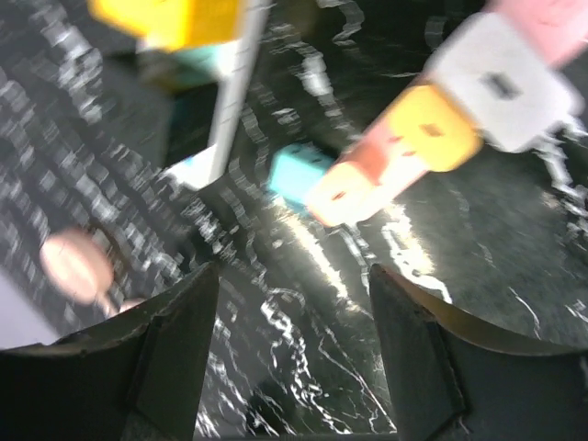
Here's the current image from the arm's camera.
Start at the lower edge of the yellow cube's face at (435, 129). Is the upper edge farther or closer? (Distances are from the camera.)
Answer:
closer
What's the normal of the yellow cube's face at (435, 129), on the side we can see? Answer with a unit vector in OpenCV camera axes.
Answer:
[-0.43, 0.46, -0.77]
